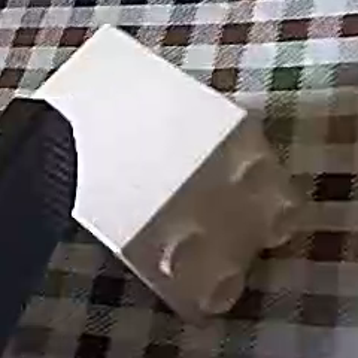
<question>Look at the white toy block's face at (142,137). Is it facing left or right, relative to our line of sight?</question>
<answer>Left</answer>
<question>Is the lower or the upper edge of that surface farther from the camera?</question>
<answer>Upper</answer>
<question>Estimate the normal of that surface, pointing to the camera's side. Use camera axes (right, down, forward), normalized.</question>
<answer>[-0.38, -0.50, -0.78]</answer>
